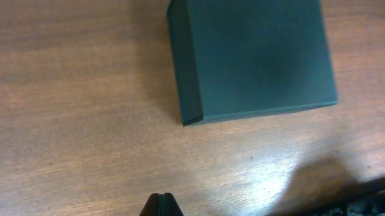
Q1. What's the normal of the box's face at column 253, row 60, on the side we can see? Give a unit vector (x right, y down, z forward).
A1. (0.34, -0.16, -0.93)

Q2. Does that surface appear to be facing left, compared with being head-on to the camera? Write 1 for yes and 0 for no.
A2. 0

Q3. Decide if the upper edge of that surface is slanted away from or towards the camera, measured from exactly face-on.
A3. Away.

